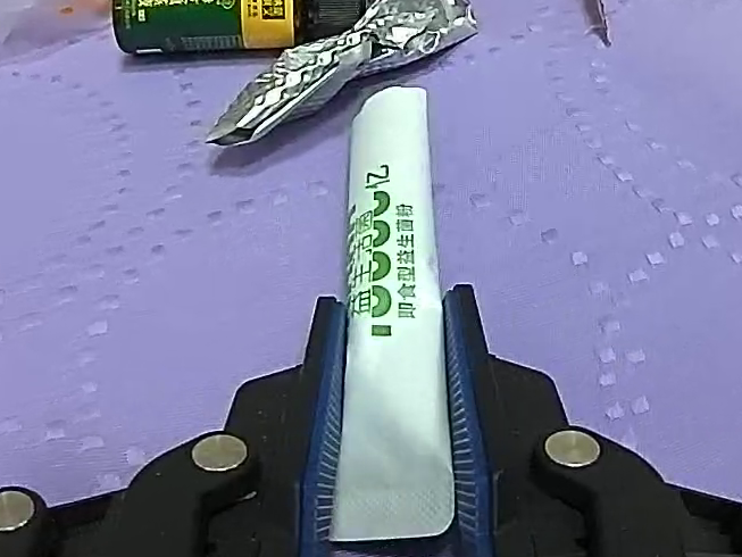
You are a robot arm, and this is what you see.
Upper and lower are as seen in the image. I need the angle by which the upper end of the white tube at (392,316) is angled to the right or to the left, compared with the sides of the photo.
to the left by 2 deg

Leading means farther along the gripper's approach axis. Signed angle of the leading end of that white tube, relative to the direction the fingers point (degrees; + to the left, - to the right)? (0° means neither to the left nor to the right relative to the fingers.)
1

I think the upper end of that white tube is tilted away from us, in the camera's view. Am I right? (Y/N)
Y

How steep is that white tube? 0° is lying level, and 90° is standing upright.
5 deg

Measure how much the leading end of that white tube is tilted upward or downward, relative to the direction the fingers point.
upward by 33 deg

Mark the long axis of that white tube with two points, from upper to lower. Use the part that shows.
(386,88) and (398,542)

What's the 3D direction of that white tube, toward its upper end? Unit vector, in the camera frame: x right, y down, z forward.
[-0.01, -0.86, 0.51]

